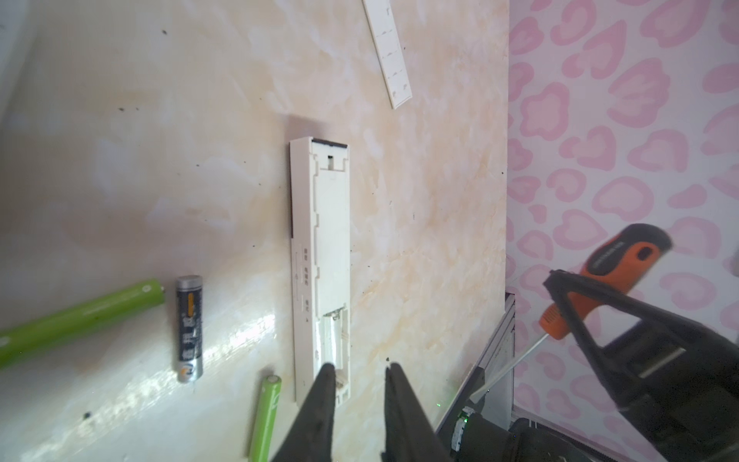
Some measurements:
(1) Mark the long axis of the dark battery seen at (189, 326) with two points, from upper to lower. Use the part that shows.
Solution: (189, 275) and (190, 381)
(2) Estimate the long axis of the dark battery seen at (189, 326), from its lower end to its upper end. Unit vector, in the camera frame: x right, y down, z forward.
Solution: (0.06, -0.99, -0.11)
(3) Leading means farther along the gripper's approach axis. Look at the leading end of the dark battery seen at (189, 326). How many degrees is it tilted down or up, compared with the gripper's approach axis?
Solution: up by 70°
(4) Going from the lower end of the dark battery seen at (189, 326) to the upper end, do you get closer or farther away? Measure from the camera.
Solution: closer
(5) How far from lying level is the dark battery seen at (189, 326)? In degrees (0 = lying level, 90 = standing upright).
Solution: 2°
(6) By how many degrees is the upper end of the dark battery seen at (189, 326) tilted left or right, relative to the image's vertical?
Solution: left by 1°
